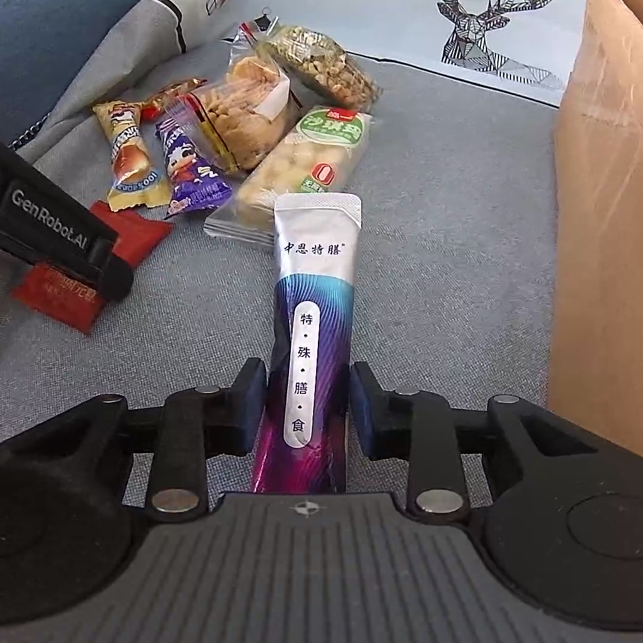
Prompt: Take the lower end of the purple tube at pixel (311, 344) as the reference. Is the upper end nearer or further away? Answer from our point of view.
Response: Further away

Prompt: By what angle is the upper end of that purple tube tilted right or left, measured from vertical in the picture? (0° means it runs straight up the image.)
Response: 6° right

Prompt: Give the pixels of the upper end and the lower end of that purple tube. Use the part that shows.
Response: (325, 192) and (296, 495)

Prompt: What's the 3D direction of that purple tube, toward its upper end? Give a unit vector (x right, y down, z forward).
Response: (0.07, -0.88, 0.48)

